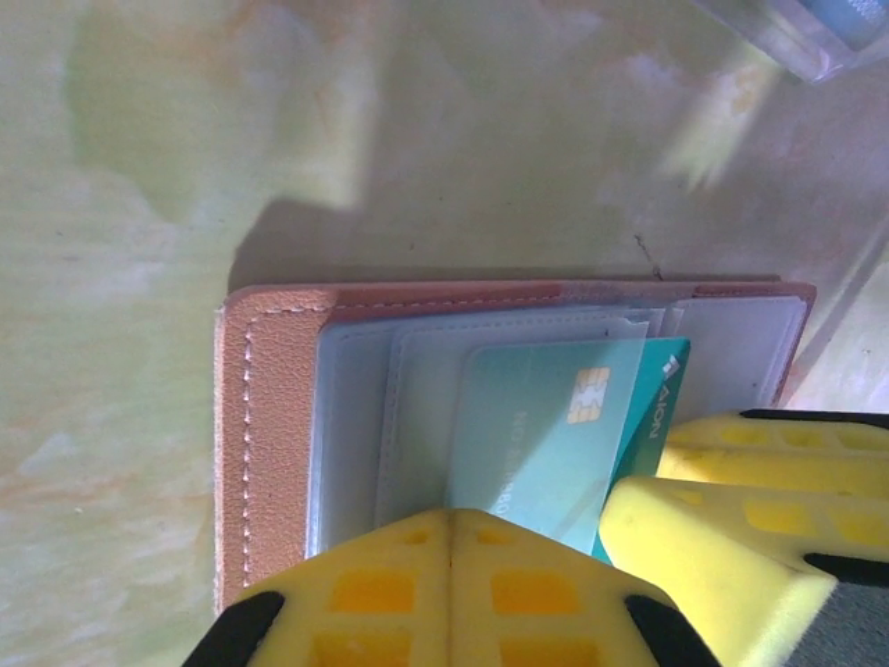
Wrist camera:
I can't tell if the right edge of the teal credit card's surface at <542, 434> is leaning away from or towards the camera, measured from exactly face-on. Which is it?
away
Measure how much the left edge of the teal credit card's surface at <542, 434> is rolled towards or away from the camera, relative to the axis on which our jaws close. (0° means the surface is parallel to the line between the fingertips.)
30 degrees towards
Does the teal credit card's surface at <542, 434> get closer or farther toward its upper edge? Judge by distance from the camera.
closer
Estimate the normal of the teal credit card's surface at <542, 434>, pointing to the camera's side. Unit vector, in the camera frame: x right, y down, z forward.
x=0.48, y=0.30, z=-0.82
